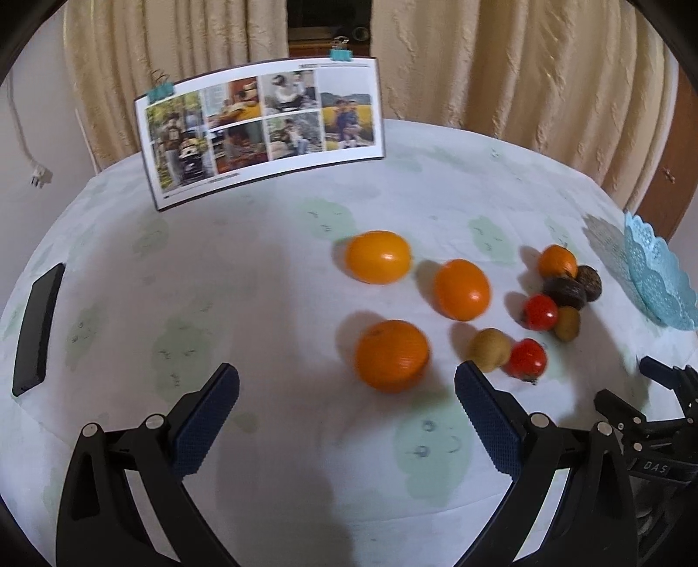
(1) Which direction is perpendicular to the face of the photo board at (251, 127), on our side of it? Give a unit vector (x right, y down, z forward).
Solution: (0.38, 0.48, -0.79)
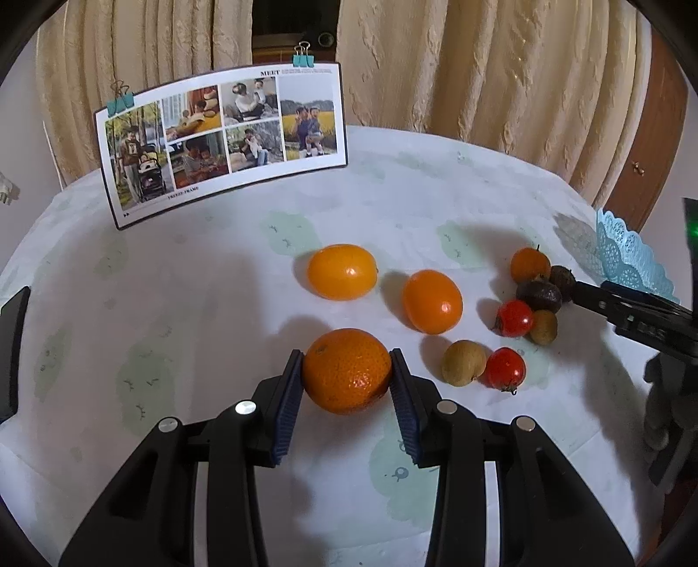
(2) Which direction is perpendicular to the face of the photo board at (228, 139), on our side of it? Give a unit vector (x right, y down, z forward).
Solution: (0.50, 0.44, -0.75)
